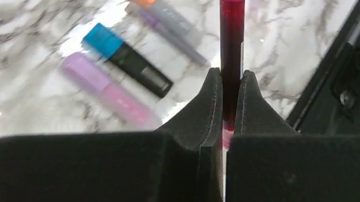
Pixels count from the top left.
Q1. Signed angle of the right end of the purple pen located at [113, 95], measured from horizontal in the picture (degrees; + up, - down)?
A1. -38

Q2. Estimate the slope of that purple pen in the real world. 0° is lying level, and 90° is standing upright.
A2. 6°

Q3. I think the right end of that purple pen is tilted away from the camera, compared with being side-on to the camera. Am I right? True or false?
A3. True

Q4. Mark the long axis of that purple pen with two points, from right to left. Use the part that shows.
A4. [157, 129] and [65, 58]

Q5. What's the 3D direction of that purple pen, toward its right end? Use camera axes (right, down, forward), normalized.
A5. (0.71, 0.61, 0.36)

